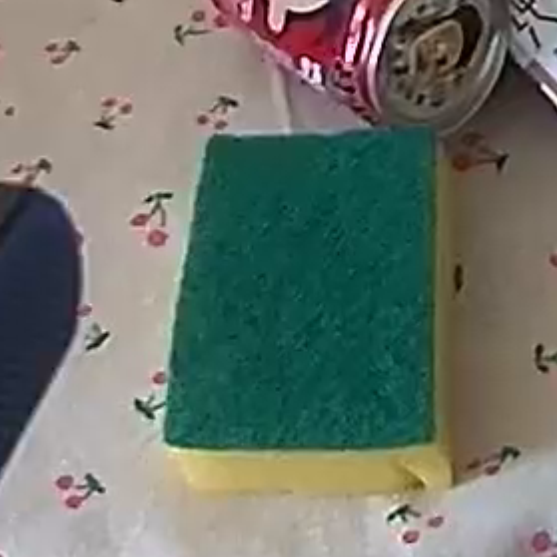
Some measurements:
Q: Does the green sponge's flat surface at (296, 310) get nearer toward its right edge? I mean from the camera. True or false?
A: true
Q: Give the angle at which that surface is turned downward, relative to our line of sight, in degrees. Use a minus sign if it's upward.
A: -31
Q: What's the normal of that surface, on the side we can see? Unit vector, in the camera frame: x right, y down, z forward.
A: [-0.22, -0.53, -0.82]
